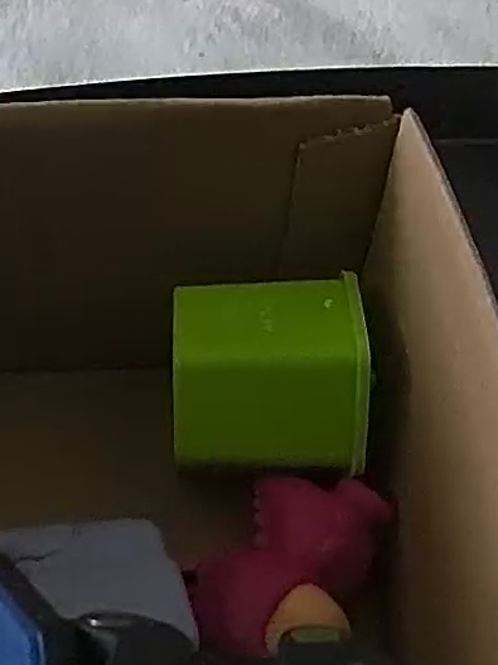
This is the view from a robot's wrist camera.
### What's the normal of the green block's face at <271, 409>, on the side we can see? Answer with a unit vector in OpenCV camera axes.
[-0.02, 0.28, -0.96]

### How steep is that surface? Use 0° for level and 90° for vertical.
59 degrees.

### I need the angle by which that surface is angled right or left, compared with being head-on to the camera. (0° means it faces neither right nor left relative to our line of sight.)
0 degrees.

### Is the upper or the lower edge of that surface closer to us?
The upper edge.

